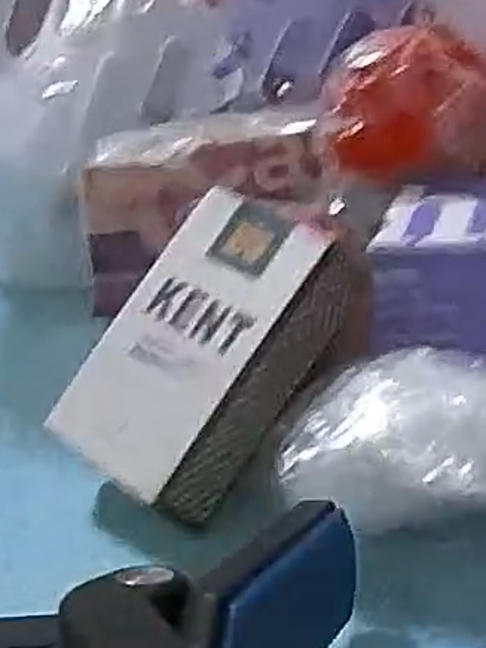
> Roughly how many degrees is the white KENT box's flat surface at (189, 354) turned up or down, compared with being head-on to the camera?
Up by 27°.
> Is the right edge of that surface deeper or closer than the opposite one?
Closer.
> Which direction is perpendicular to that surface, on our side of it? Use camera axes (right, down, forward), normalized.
x=-0.47, y=-0.42, z=-0.78
